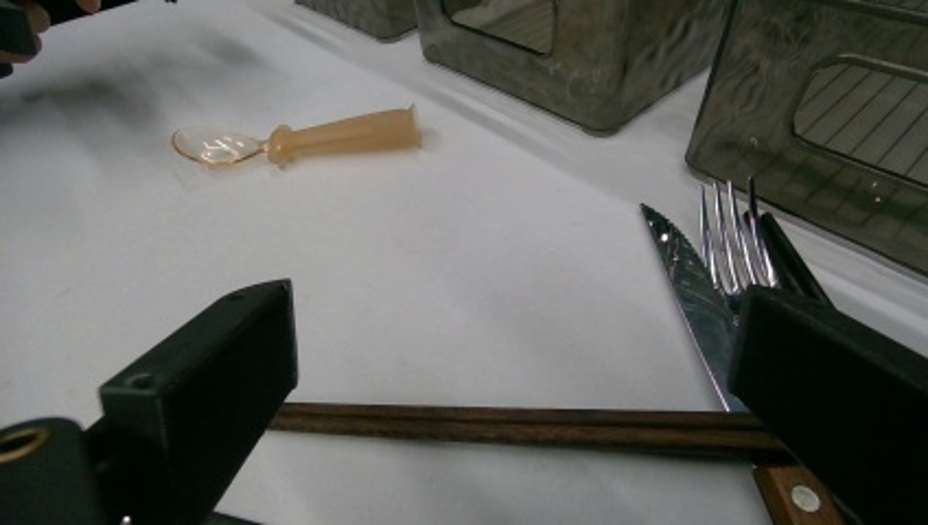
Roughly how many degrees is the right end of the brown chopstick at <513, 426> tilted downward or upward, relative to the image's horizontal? Downward by 3°.
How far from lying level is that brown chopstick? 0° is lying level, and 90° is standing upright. 2°.
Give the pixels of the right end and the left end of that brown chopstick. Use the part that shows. <782, 437> and <271, 415>
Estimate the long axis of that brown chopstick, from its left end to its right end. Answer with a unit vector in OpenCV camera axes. (0.98, -0.02, -0.18)
